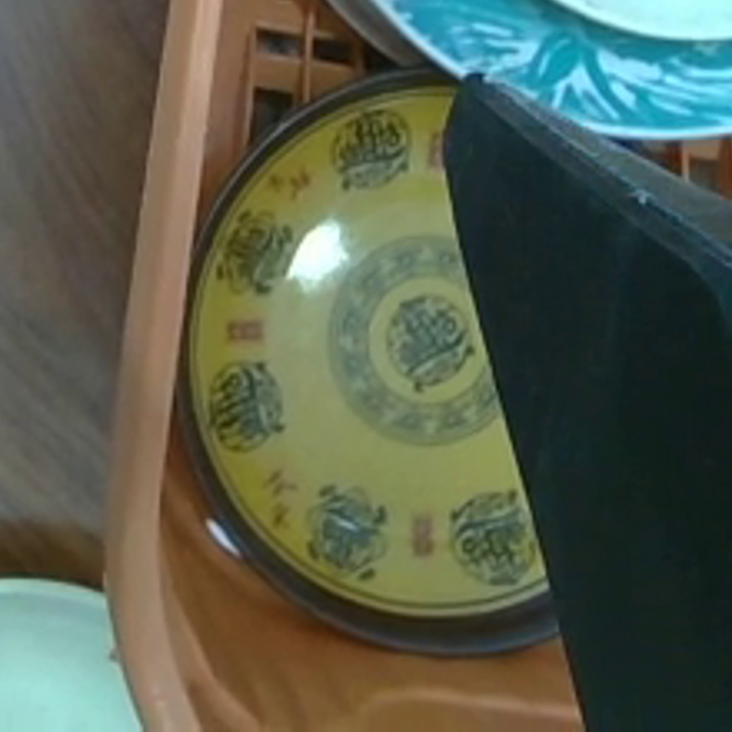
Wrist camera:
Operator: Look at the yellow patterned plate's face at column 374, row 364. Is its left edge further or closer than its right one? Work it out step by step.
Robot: Normal (right, down, forward): x=0.32, y=0.17, z=-0.93
Result: Closer
